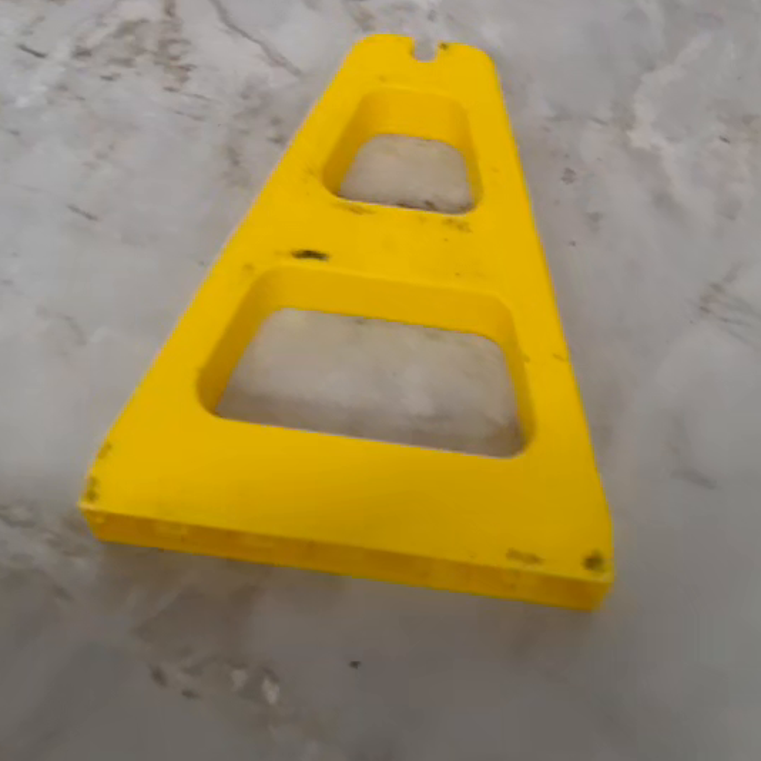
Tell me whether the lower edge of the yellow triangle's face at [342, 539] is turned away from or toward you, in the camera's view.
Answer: toward
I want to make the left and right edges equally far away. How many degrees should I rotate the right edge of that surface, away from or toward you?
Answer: turn it away from me by 2°
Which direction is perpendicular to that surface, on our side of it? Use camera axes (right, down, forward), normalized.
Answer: (0.00, -0.49, -0.87)
